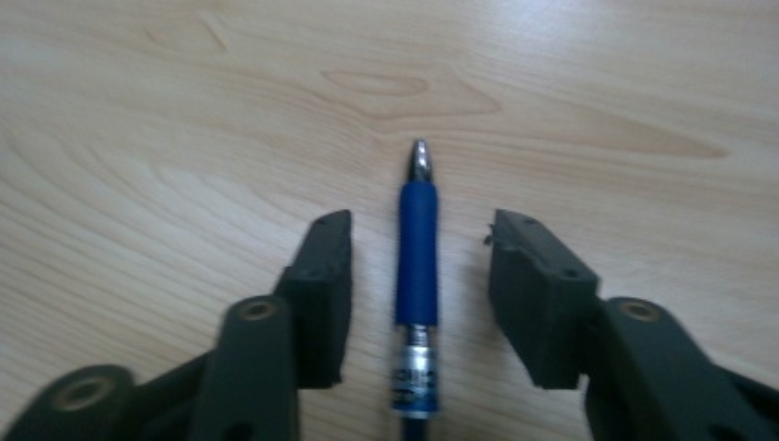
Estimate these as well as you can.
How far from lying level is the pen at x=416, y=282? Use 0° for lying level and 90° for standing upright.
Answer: 0°.
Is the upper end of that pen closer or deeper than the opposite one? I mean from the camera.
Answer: Deeper.
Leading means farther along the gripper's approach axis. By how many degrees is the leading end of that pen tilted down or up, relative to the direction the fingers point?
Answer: Up by 51°.
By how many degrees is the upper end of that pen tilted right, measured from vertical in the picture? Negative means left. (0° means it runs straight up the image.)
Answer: 1
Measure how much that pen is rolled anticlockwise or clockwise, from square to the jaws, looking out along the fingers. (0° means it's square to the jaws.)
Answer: Clockwise by 2°.
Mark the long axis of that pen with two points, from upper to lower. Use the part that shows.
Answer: x=417, y=140 and x=414, y=440
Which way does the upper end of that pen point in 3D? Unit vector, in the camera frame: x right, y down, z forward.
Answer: x=0.03, y=-0.93, z=0.36
